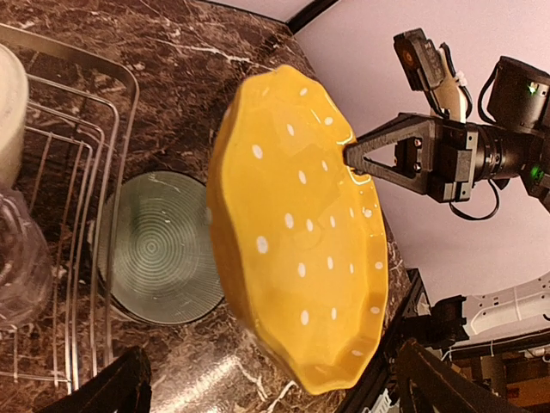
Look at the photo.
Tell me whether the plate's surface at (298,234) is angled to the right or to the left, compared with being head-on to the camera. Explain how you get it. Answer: Normal (right, down, forward): x=0.81, y=-0.19, z=-0.56
Result: To the right.
